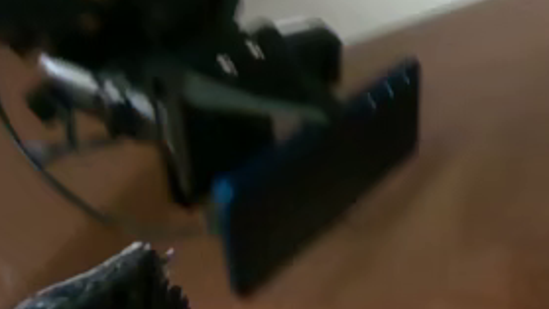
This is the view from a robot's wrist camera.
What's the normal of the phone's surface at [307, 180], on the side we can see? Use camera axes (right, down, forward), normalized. x=0.69, y=0.36, z=-0.63
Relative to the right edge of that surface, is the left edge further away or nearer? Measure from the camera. Nearer
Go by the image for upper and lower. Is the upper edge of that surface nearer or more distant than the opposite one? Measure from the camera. Nearer
